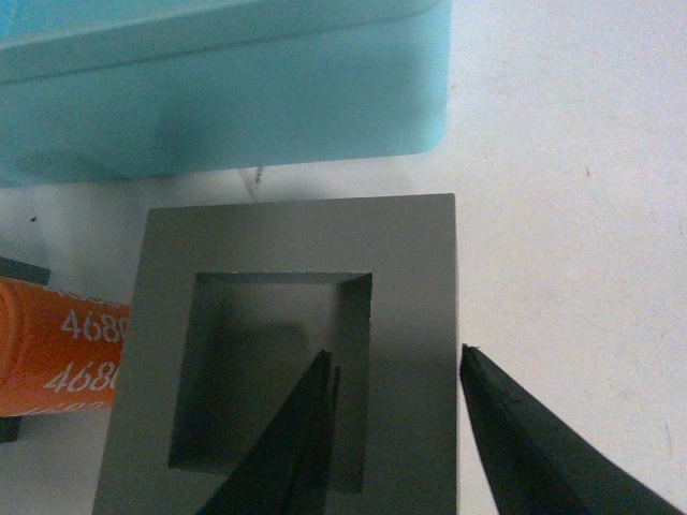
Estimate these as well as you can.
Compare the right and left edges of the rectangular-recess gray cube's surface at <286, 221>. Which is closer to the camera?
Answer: Right.
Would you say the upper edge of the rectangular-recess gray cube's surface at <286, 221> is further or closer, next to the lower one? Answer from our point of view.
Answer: Further.
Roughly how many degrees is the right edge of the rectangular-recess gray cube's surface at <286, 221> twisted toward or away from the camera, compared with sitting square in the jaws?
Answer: 16° toward.
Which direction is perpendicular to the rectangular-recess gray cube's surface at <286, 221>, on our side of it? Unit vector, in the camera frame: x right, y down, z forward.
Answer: [-0.27, -0.30, -0.91]
